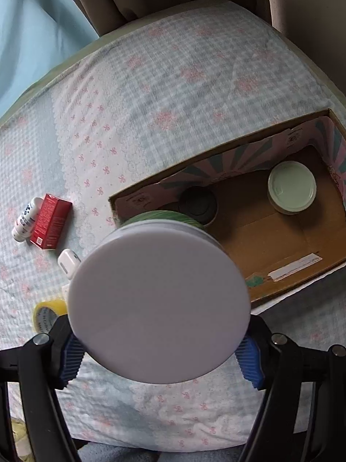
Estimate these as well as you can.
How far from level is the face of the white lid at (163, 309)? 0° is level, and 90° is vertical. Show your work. Normal (right, down, forward): x=0.02, y=0.19, z=-0.98
Up: x=-0.26, y=-0.09, z=-0.96
Result: 23°.
